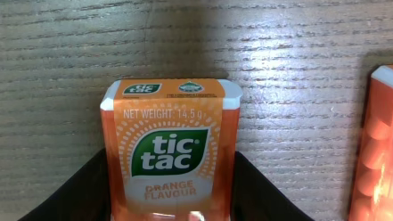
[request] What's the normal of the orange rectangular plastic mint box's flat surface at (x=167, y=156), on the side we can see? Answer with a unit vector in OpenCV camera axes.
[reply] [0.10, 0.41, -0.91]
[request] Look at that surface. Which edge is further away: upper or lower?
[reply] The lower edge
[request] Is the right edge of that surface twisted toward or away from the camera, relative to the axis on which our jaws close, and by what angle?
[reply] Away from the camera by 4 degrees
